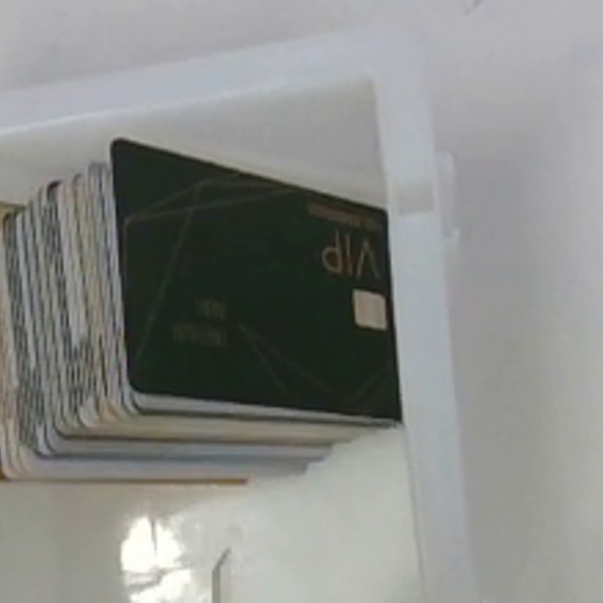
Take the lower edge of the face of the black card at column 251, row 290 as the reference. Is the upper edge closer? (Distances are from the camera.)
Nope

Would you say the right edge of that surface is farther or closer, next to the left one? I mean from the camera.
Farther

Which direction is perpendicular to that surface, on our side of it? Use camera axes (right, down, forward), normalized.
[0.67, -0.23, -0.71]

